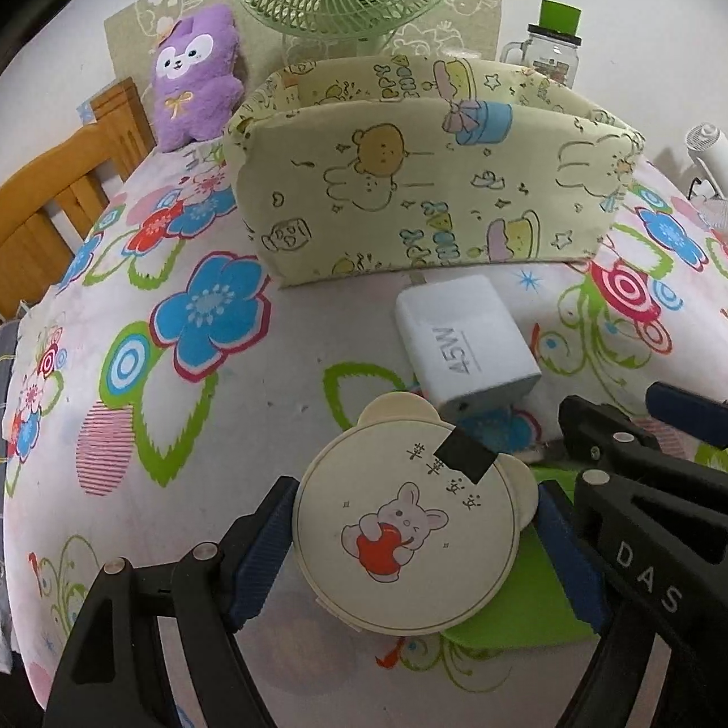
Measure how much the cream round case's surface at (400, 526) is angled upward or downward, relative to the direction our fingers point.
Up by 41°.

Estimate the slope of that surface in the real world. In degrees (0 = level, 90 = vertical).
1°.

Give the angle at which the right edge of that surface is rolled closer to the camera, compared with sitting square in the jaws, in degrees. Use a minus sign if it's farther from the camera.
-2

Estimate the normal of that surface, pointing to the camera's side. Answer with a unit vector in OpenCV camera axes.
[-0.08, -0.49, -0.87]

